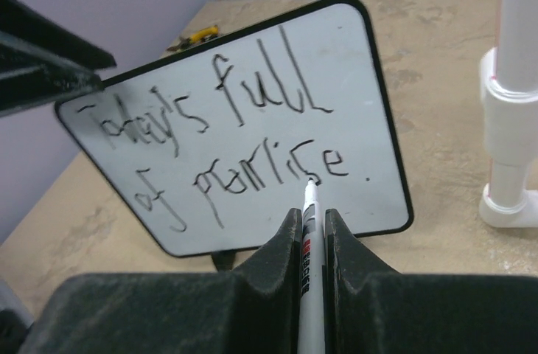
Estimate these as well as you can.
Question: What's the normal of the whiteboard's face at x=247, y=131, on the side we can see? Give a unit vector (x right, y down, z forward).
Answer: (-0.30, 0.55, -0.78)

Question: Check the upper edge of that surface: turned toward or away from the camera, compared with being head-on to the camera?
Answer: Toward

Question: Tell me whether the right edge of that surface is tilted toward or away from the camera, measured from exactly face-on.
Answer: Toward

